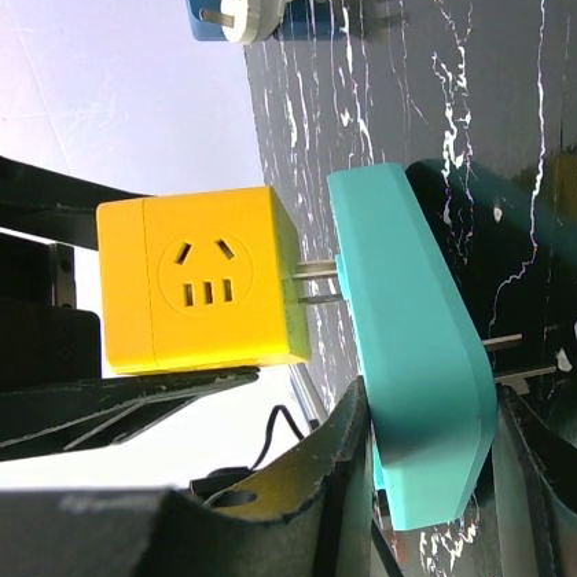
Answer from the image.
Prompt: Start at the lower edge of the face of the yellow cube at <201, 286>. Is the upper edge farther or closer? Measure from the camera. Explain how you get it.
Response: Normal (right, down, forward): [-0.17, -0.18, -0.97]
Result: farther

